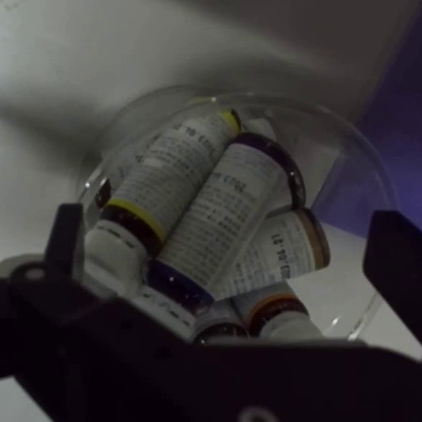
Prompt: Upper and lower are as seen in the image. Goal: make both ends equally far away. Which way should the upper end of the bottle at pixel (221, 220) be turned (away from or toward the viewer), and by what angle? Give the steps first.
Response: Ends: upper (273, 141); lower (170, 298)
Axis, lower to upper (right, down, forward): (0.53, -0.80, 0.27)
Result: Turn it toward the viewer by 16°.

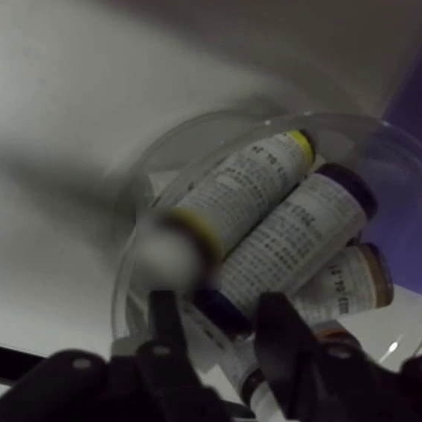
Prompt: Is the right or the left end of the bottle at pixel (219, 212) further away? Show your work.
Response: Ends: right (306, 134); left (139, 285)
Axis, left to right (right, down, forward): (0.67, -0.61, 0.42)
Result: Right.

